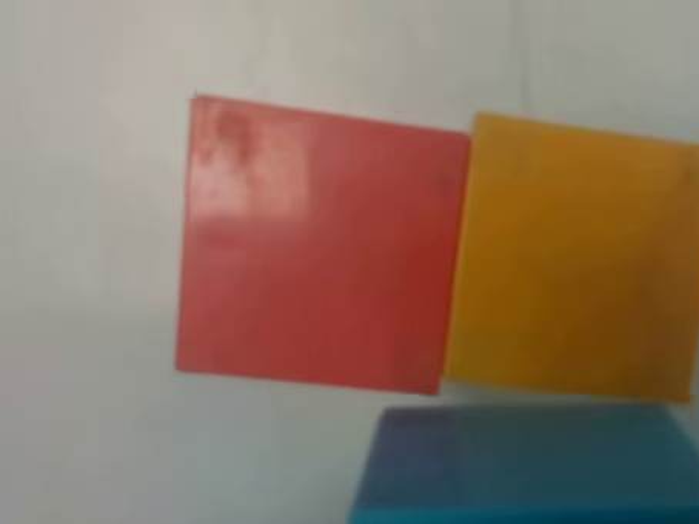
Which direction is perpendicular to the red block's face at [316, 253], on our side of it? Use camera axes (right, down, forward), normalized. (-0.09, 0.00, -1.00)
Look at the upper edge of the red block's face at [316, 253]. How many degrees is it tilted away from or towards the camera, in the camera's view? 0°
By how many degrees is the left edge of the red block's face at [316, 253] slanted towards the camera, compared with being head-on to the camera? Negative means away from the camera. -7
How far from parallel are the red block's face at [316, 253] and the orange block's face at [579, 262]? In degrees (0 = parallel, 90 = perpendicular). 3°
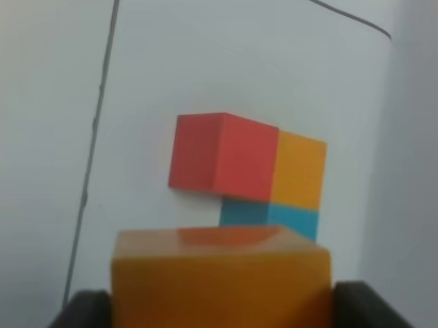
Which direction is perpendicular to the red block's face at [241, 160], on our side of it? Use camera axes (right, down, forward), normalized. (0.61, 0.05, -0.79)
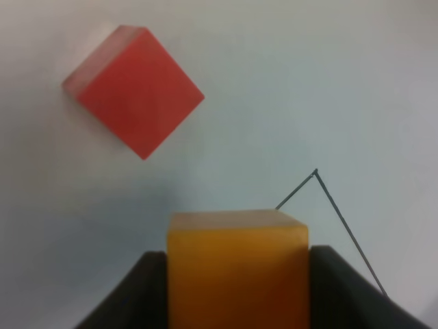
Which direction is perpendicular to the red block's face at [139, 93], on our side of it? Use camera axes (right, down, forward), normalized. (0.43, 0.34, -0.84)
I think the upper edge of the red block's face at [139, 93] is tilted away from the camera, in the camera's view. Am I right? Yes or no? no
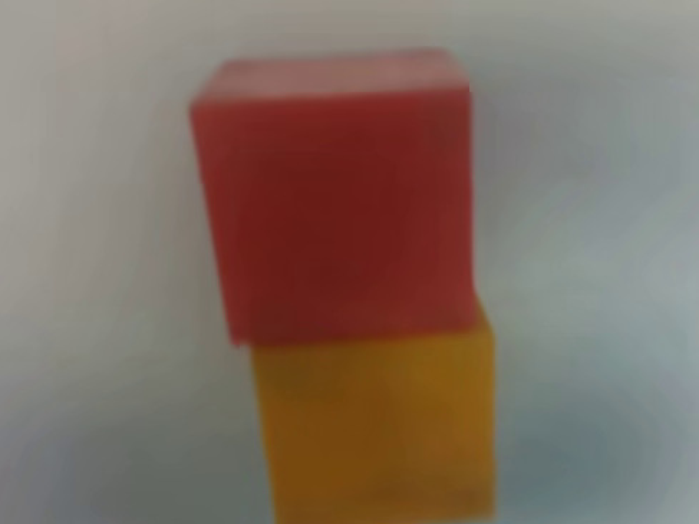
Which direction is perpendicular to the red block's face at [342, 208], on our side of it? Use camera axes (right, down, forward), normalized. (0.02, 0.37, -0.93)
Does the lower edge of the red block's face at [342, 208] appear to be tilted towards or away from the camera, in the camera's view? away from the camera
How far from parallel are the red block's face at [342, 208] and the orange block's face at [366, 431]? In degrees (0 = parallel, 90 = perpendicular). 2°
